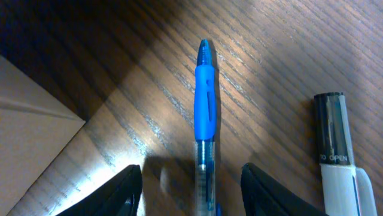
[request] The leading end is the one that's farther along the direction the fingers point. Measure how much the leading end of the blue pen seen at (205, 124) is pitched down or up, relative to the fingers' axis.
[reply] Up by 57°.
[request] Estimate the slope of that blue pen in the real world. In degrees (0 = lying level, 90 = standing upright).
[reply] 1°.
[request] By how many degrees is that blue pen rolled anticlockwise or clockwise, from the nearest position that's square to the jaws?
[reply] 0°.
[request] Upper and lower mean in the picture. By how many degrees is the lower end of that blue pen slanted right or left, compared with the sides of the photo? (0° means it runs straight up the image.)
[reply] 0°.
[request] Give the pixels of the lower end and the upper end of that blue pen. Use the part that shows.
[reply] (204, 215) and (205, 39)
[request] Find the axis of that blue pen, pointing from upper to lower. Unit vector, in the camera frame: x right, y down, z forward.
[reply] (-0.01, 0.99, -0.14)
